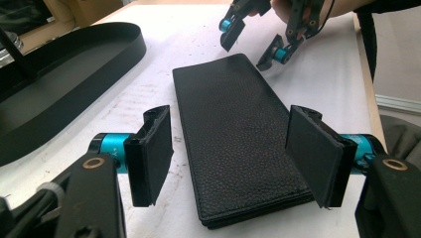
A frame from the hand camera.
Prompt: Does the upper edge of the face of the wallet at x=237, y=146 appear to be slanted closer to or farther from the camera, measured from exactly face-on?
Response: farther

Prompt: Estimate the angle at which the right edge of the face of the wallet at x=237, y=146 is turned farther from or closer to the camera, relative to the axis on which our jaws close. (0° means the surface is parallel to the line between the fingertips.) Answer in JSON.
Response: {"direction": "closer", "degrees": 7}

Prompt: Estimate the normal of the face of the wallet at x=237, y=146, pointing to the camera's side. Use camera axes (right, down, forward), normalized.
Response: [-0.12, -0.71, -0.69]

